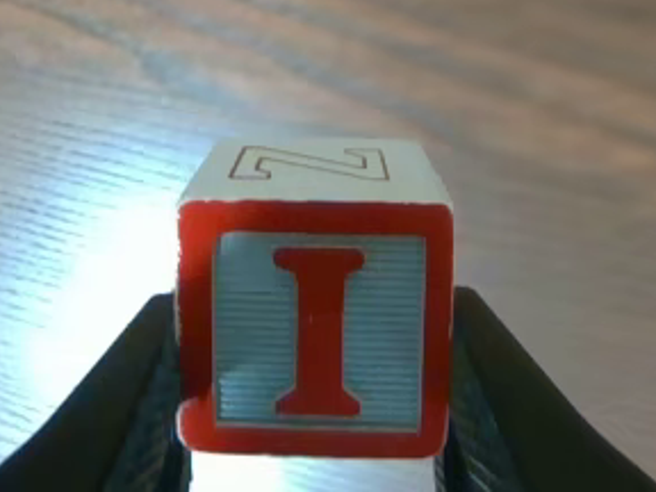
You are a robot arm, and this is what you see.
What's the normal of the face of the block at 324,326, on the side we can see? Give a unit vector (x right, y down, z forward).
[0.01, 0.30, -0.95]
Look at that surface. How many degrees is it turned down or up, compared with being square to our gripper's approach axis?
up by 20 degrees
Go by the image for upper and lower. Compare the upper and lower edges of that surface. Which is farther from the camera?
lower
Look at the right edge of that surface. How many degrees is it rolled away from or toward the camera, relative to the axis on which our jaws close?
toward by 1 degree
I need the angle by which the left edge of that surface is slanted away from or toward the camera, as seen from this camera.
0 degrees
